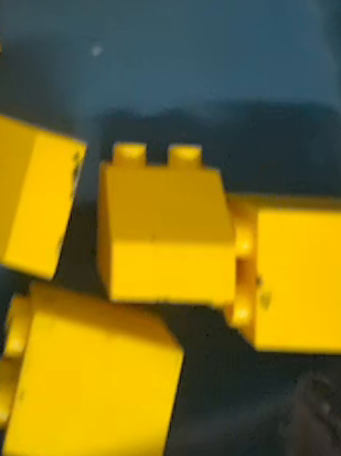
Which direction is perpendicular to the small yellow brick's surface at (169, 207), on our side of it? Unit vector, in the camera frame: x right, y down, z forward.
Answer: x=0.18, y=-0.59, z=-0.79
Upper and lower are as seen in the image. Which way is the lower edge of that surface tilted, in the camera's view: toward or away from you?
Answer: toward me
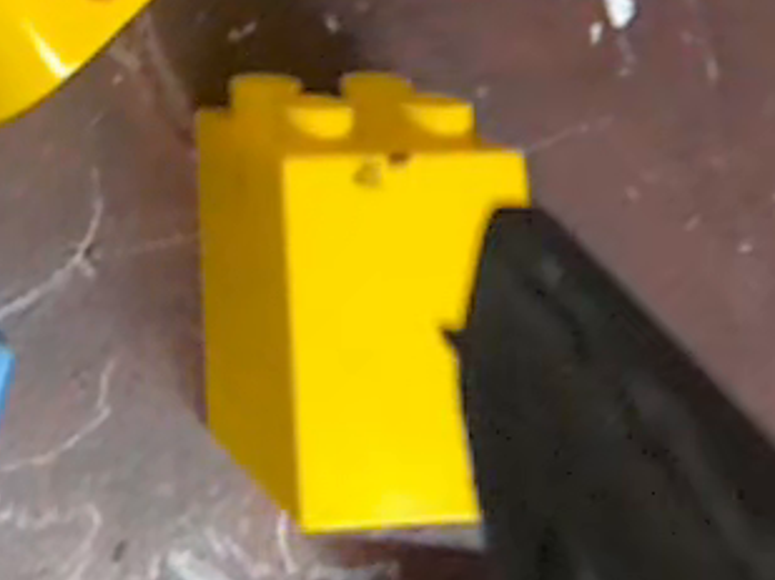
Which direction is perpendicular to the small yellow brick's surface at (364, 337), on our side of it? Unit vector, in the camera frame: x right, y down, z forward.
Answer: x=0.41, y=0.22, z=-0.88
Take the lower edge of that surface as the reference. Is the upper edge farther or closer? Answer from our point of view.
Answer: closer
